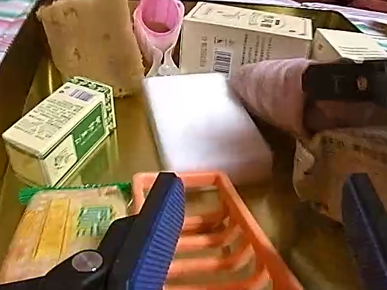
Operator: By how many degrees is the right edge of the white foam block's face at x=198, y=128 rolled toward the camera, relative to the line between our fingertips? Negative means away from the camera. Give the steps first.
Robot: Normal (right, down, forward): (0.07, -0.74, -0.66)
Line between the fingertips: (0.99, 0.02, -0.15)
Result: -9
